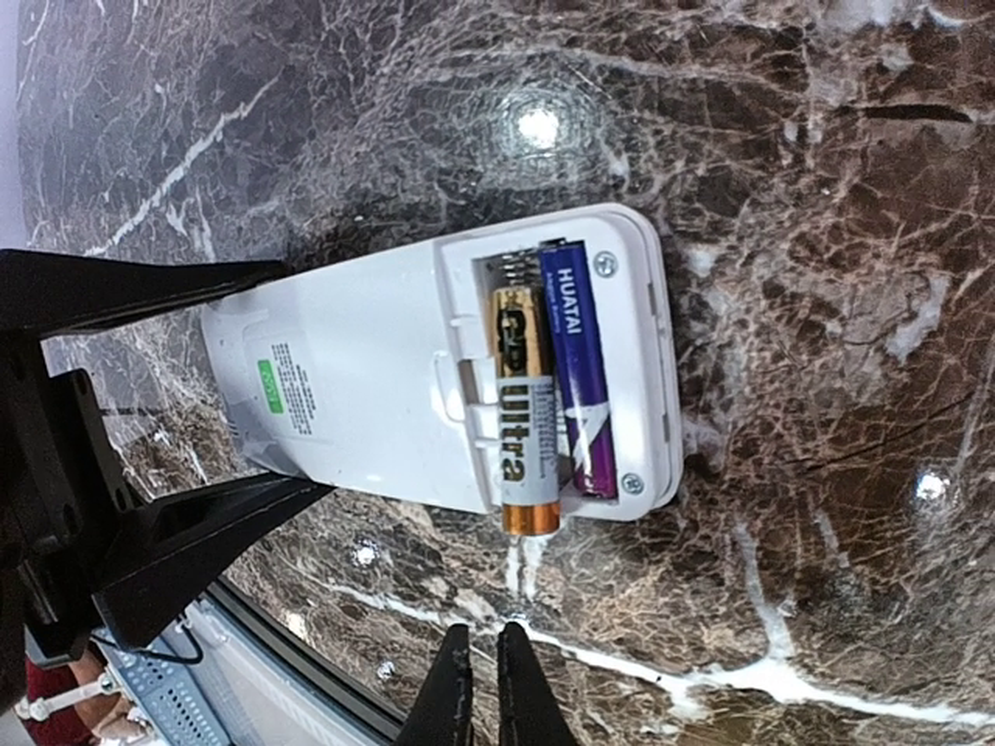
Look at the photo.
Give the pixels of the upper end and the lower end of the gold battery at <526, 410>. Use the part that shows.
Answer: <514, 286> and <536, 535>
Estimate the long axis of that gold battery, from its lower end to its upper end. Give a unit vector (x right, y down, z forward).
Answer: [-0.10, -0.99, -0.03]
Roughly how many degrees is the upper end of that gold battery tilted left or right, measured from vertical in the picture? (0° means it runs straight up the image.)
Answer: Left by 5 deg.
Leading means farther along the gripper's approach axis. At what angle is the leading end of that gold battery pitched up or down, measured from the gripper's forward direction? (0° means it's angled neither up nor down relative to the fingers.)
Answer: Up by 67 deg.
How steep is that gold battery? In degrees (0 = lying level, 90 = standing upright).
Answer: 13 deg.
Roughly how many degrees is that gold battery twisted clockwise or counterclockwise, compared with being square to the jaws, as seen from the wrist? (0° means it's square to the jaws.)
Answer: Counterclockwise by 6 deg.
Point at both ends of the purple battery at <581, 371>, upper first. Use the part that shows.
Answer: <559, 244> and <599, 500>
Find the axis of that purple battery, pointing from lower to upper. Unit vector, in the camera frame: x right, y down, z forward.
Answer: [-0.18, -0.96, -0.20]
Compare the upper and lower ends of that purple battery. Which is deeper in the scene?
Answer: The lower end.
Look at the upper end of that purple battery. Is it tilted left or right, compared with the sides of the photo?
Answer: Left.
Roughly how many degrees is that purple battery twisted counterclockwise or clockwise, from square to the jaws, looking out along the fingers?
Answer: Counterclockwise by 11 deg.
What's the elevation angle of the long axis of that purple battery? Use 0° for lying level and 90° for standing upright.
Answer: 2 deg.
